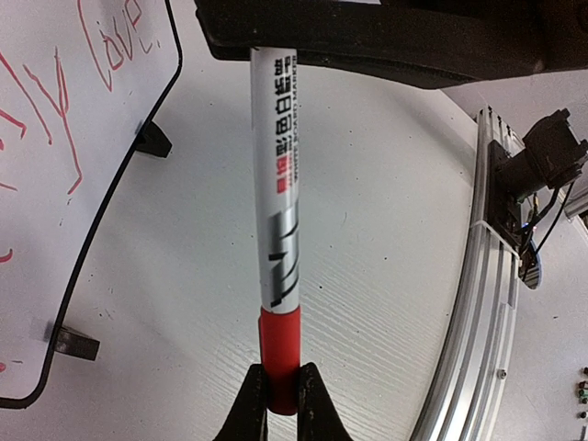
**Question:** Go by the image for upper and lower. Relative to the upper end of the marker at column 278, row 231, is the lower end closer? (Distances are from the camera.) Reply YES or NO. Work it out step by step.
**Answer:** Ends: lower column 286, row 415; upper column 272, row 47
Axis, upper to lower (right, down, forward): [0.02, 0.94, 0.33]
Result: NO

